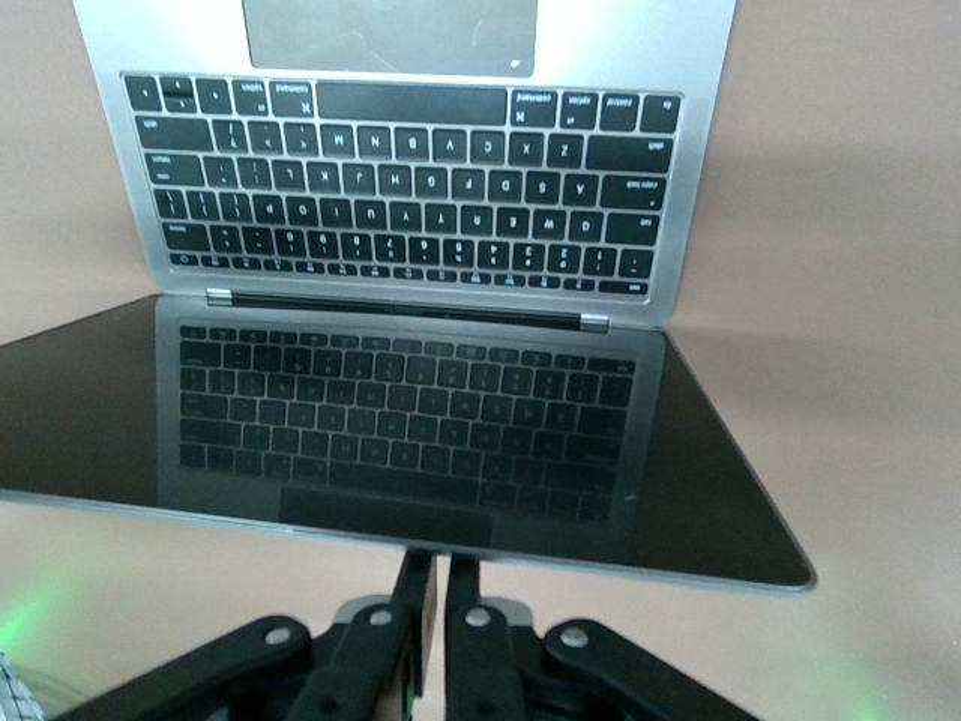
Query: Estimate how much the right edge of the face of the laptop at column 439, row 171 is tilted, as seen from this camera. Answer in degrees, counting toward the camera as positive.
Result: 10
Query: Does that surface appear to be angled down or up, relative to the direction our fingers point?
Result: down
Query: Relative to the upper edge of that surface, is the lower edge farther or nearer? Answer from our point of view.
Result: farther
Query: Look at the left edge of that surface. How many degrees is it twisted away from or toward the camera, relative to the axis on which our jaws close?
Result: away from the camera by 7°
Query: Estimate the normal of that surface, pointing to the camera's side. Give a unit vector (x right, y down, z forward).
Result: (-0.11, 0.50, -0.86)
